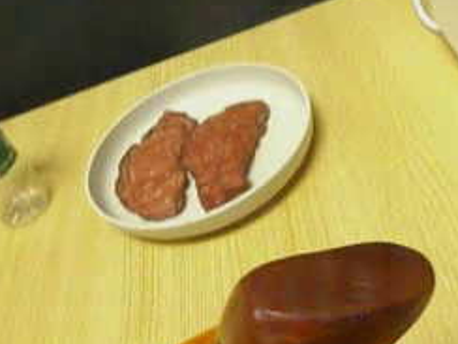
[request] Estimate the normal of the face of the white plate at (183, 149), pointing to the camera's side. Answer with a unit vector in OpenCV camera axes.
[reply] [-0.39, -0.62, -0.68]
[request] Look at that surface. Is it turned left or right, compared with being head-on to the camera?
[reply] Left
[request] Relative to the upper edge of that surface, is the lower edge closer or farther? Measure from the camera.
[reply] Closer
